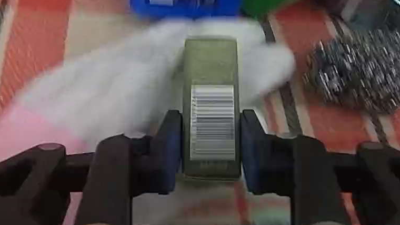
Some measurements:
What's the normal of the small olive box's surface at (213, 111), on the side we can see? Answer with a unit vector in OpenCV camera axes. [-0.08, -0.50, -0.86]
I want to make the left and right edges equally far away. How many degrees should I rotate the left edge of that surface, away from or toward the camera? turn it 4 deg toward the camera
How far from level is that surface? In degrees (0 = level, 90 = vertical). 14 deg
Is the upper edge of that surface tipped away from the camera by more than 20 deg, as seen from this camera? yes
